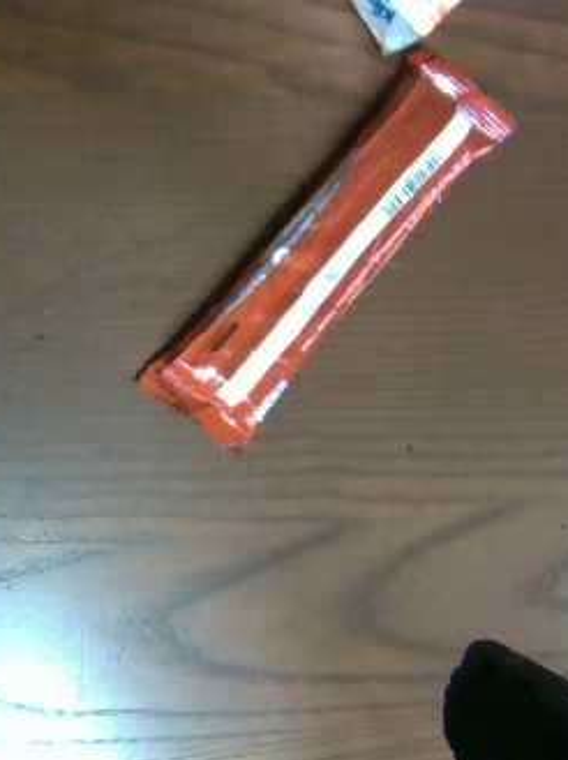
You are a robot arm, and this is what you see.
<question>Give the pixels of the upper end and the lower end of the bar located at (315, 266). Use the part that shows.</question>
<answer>(475, 82) and (181, 422)</answer>
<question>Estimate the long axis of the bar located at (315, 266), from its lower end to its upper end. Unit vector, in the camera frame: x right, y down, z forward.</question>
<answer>x=0.63, y=-0.75, z=0.20</answer>
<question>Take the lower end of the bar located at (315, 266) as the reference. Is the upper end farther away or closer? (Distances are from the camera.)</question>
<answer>farther away</answer>
